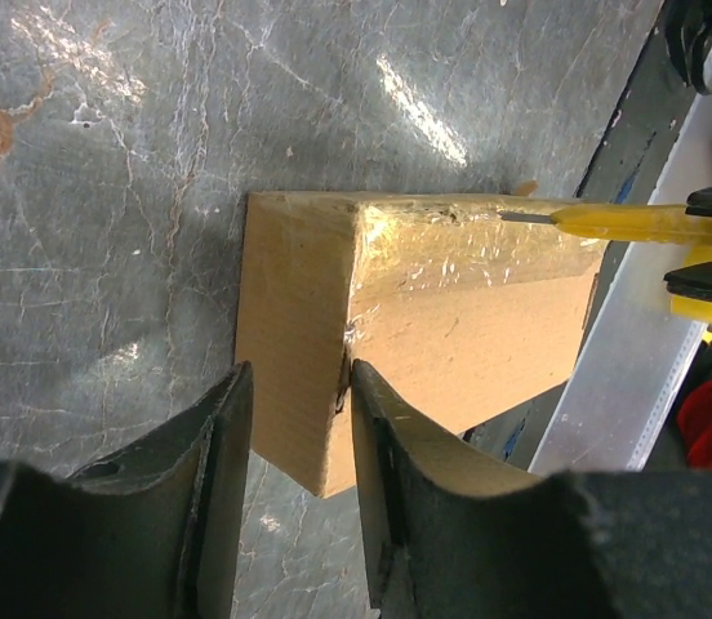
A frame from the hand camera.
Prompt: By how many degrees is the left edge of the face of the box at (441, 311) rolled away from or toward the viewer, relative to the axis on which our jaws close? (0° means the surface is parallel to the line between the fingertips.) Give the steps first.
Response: Normal (right, down, forward): x=0.71, y=0.31, z=-0.63
Line between the fingertips: x=1.00, y=-0.01, z=0.09
Result: 40 degrees toward

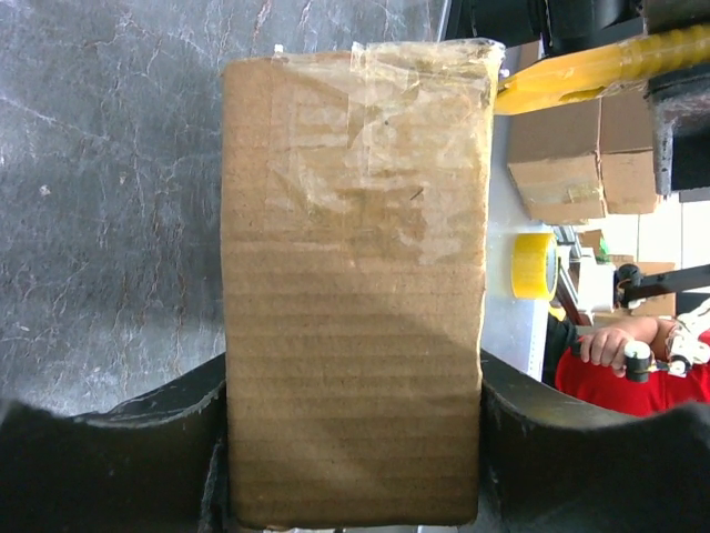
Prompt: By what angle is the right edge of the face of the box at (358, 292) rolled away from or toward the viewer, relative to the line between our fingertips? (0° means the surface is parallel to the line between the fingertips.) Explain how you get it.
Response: Normal (right, down, forward): x=-0.01, y=0.07, z=-1.00
Line between the fingertips: x=1.00, y=-0.01, z=-0.02
Result: 1 degree away

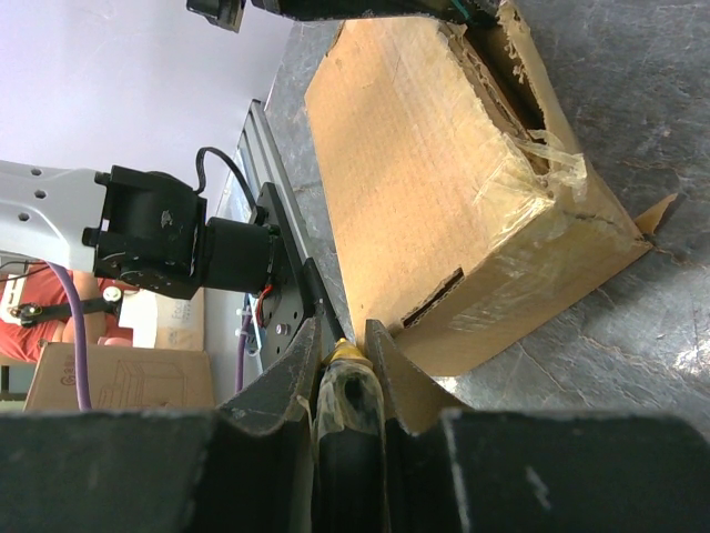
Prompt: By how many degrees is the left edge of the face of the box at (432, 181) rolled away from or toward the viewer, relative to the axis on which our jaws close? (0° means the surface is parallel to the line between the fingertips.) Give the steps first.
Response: Normal (right, down, forward): x=-0.87, y=-0.14, z=-0.48
Line between the fingertips: x=1.00, y=-0.01, z=0.01
Result: 60 degrees away

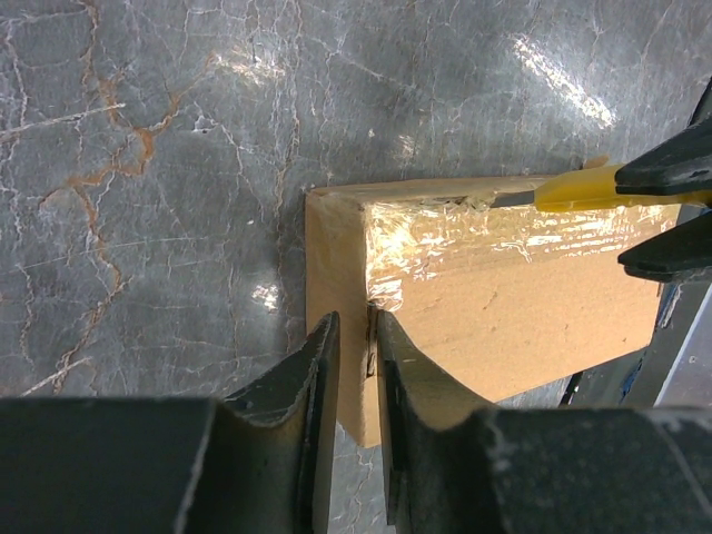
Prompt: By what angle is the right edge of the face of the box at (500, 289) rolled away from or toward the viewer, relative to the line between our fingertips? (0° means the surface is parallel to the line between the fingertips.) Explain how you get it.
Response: Normal (right, down, forward): x=0.45, y=0.29, z=-0.84
Line between the fingertips: x=1.00, y=-0.01, z=-0.02
Result: 27 degrees away

